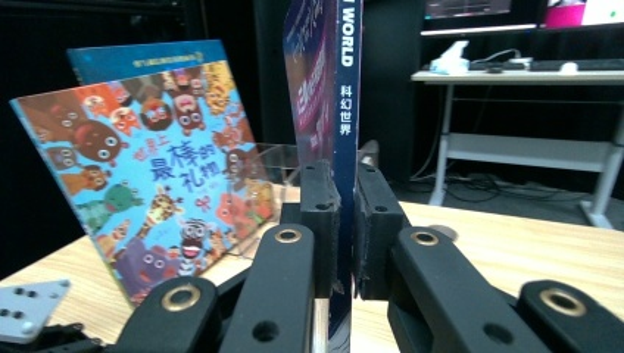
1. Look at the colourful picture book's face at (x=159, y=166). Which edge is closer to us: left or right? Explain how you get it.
Normal (right, down, forward): (0.81, -0.07, -0.58)
Result: Left
